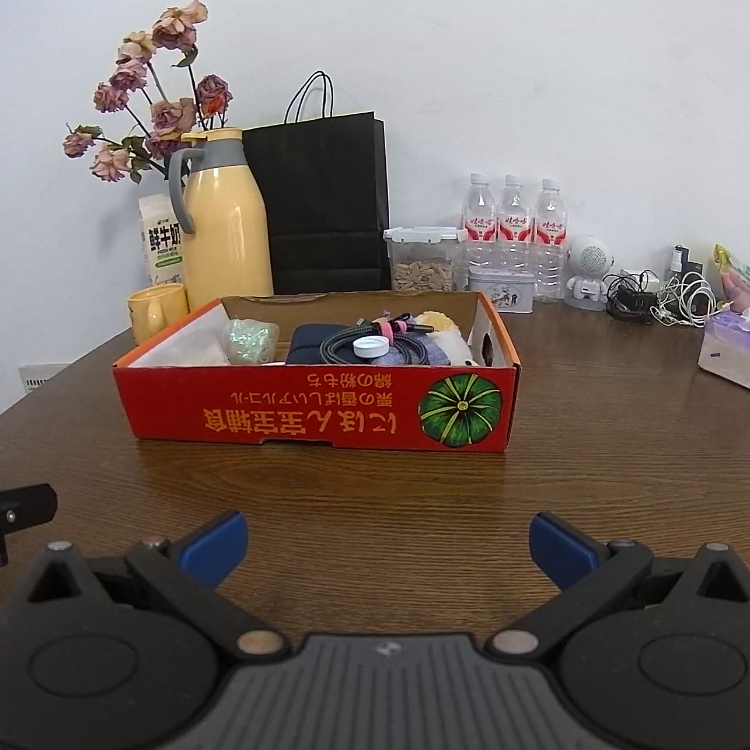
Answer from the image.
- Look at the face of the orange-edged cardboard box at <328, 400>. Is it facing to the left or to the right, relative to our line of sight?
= left
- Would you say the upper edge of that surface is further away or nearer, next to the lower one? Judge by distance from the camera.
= nearer
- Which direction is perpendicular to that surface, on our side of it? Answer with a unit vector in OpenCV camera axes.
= x=-0.11, y=0.45, z=-0.89
